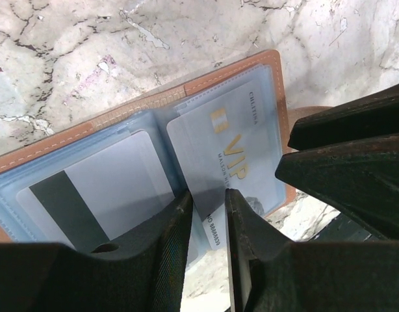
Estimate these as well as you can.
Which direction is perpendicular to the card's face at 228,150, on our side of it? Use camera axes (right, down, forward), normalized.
[0.51, 0.27, -0.82]

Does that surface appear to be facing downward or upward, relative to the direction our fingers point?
Up

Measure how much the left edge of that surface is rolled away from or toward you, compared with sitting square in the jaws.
Toward by 34°

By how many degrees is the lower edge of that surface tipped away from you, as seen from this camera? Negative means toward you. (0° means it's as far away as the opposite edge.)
18

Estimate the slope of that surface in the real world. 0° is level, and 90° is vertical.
4°

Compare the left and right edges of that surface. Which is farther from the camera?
Right

